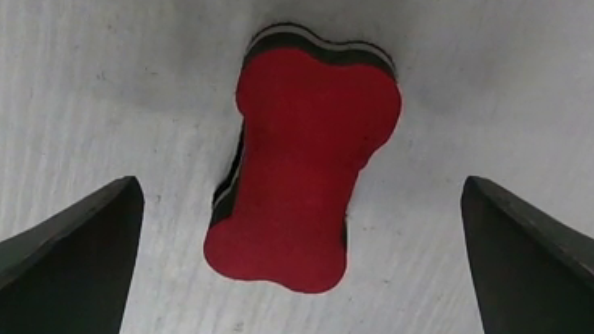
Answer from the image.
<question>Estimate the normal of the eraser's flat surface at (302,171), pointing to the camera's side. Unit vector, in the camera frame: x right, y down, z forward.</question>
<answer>(-0.03, 0.54, -0.84)</answer>
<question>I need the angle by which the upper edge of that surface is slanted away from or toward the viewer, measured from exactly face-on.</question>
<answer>Toward by 33 degrees.</answer>
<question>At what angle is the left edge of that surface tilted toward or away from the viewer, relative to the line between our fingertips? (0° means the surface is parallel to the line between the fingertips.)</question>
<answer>Away by 1 degree.</answer>
